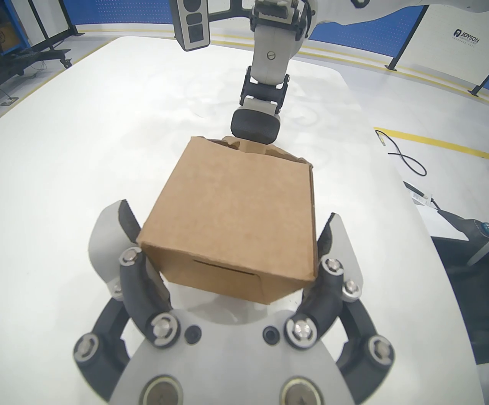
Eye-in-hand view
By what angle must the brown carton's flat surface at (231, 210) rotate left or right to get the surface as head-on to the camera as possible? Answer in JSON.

{"turn": "left", "degrees": 5}

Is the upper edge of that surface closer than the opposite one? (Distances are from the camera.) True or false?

false

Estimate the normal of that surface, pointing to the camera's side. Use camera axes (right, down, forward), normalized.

[0.13, -0.59, -0.79]

